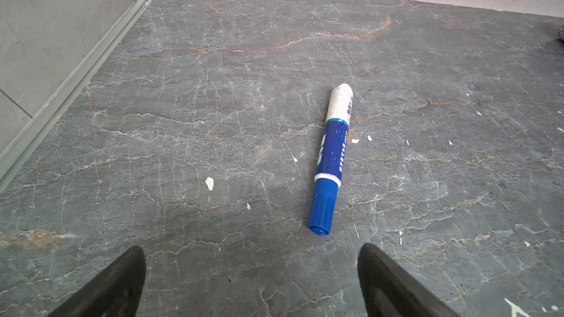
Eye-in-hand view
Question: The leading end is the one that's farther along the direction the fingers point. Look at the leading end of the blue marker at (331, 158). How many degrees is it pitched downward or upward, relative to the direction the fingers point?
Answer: up by 31 deg

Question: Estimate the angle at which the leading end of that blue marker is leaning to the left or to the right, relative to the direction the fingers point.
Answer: right by 22 deg

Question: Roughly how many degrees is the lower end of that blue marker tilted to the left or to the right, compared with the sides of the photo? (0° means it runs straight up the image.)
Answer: left by 9 deg

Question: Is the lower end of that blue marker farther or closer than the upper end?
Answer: closer

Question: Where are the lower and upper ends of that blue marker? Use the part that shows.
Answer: (319, 234) and (342, 83)

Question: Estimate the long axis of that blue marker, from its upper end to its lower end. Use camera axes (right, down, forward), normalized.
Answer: (-0.26, 0.84, -0.48)

